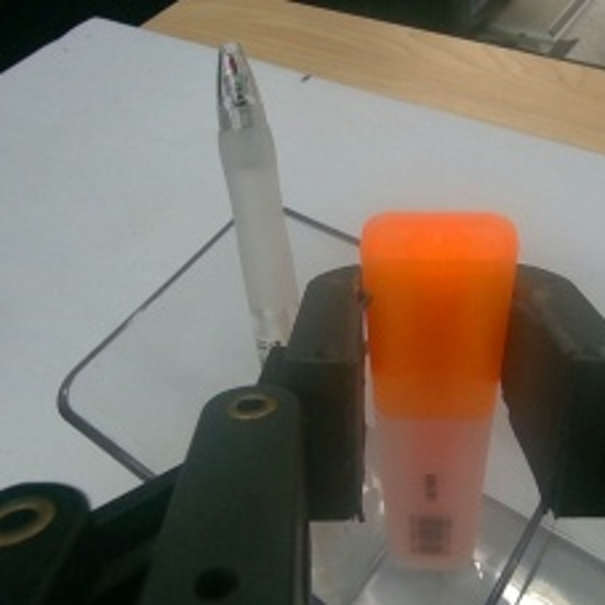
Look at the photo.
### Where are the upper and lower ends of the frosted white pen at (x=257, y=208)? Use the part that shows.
(x=228, y=43) and (x=283, y=357)

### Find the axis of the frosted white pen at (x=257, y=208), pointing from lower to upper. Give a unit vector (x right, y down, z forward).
(-0.14, -0.94, -0.31)

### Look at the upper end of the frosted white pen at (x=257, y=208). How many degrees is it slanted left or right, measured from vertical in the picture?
left by 10 degrees

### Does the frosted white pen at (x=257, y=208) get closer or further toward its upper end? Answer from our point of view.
closer

